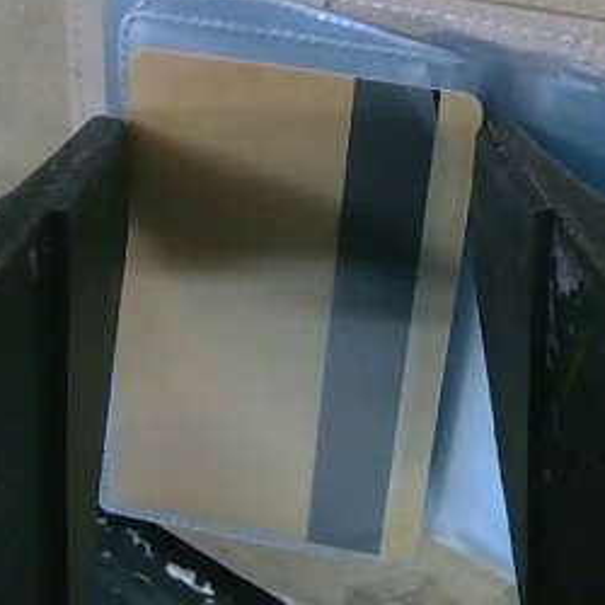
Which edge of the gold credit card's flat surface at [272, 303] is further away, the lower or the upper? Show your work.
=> Normal (right, down, forward): [-0.18, 0.53, -0.83]
Result: lower
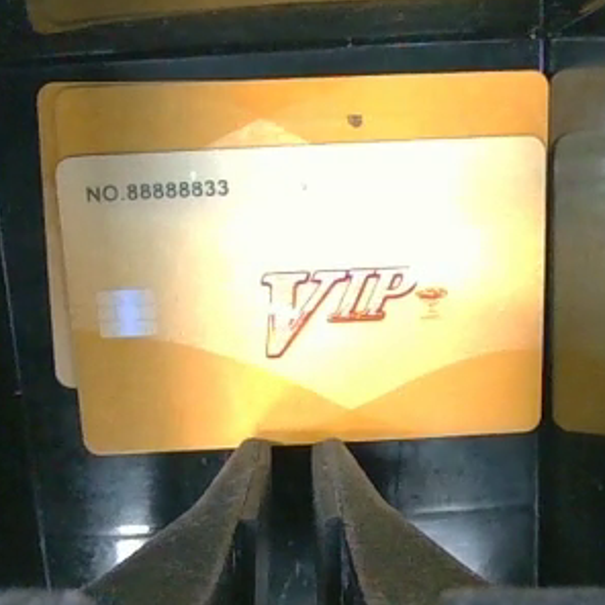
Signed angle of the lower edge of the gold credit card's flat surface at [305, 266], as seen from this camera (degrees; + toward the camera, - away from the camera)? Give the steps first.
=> Normal (right, down, forward): [0.05, 0.13, -0.99]
Result: -5
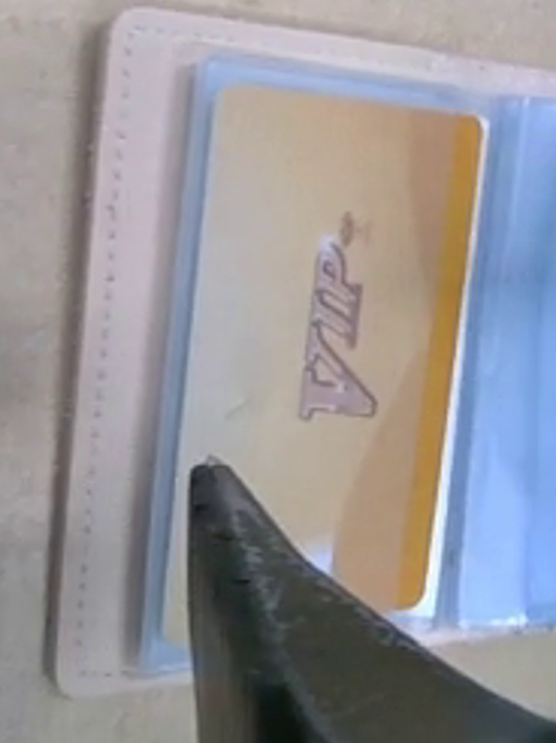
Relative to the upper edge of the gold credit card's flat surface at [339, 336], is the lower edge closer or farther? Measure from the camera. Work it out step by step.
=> Normal (right, down, forward): [0.55, 0.15, -0.82]
Result: farther
